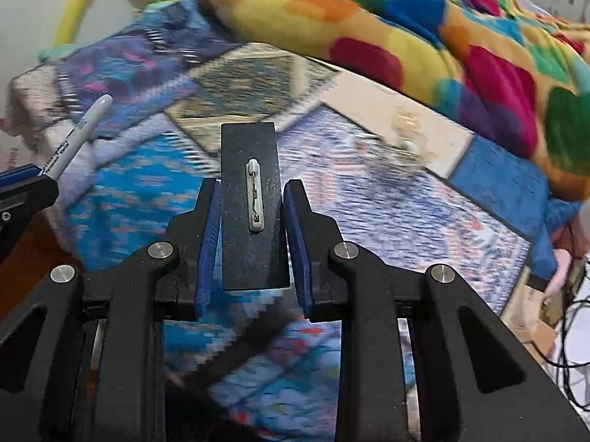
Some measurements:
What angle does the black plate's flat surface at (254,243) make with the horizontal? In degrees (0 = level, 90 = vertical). 18°
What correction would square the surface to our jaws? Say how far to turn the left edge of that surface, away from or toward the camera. turn it toward the camera by 2°
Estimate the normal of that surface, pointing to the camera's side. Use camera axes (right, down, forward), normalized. [0.10, -0.21, -0.97]
